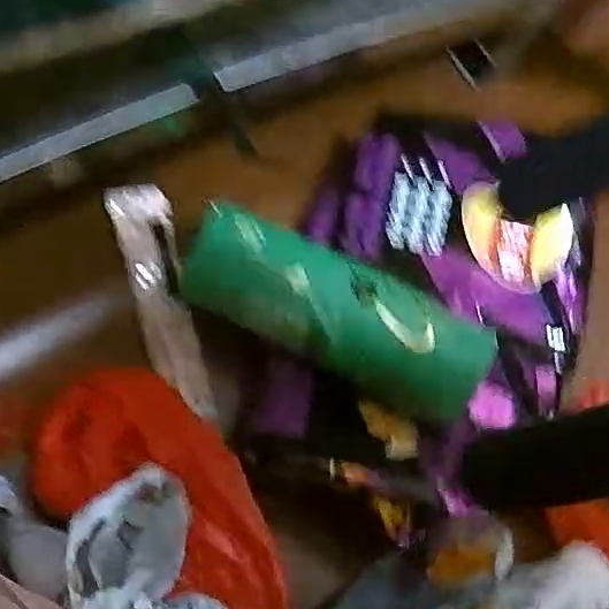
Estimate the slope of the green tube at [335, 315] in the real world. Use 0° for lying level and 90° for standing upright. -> 15°
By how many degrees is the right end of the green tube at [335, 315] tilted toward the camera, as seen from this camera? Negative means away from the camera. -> 5
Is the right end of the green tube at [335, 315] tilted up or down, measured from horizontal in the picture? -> down
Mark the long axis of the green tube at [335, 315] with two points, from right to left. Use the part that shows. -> [477, 398] and [189, 239]
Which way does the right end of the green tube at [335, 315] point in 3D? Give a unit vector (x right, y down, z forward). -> [0.88, 0.46, -0.12]
